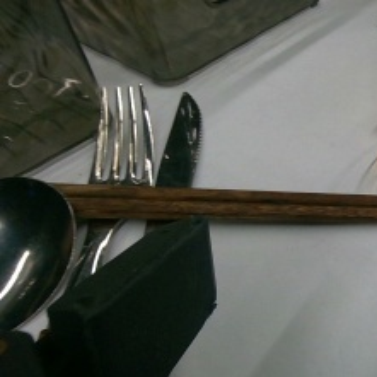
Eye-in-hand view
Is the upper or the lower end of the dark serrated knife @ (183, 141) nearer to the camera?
the lower end
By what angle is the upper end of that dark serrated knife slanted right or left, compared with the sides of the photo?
right by 10 degrees
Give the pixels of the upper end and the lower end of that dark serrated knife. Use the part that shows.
(191, 94) and (174, 188)
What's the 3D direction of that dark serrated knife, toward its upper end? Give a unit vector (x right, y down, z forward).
x=0.11, y=-0.75, z=0.66
